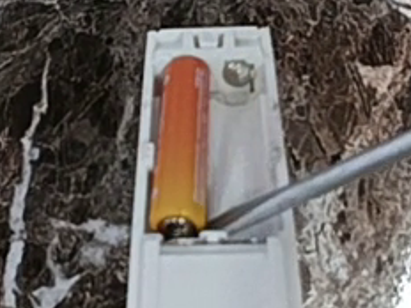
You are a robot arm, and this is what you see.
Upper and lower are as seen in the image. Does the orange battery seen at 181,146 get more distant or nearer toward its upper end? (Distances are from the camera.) more distant
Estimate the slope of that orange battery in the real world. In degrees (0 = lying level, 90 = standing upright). 26°
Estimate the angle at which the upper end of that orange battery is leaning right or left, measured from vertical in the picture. 4° right
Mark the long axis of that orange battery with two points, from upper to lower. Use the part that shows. 187,55 and 176,237
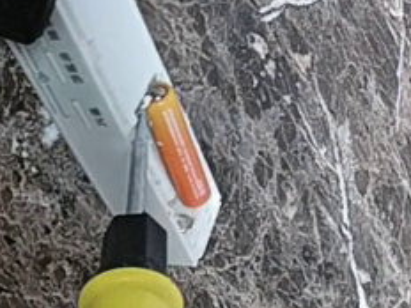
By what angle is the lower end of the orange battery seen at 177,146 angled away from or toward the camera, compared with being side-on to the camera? 36° away
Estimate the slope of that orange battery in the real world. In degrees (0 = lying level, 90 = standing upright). 25°
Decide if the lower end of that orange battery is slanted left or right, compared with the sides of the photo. right
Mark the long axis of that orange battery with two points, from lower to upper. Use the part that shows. 200,207 and 154,85
